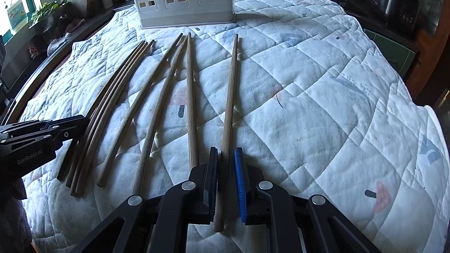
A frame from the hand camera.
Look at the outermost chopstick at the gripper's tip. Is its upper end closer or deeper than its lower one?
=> deeper
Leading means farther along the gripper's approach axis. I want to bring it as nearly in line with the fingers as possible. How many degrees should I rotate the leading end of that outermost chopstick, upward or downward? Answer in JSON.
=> {"turn": "down", "degrees": 36}
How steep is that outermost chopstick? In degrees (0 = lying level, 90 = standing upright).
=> 0°
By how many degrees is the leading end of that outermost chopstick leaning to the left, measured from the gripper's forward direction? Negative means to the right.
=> -7
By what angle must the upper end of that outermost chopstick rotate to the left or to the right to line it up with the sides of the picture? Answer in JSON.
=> {"turn": "left", "degrees": 6}
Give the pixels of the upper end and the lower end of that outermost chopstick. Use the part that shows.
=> (236, 34) and (216, 232)
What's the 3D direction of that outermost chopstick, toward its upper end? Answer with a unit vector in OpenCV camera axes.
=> x=0.09, y=-0.83, z=0.56
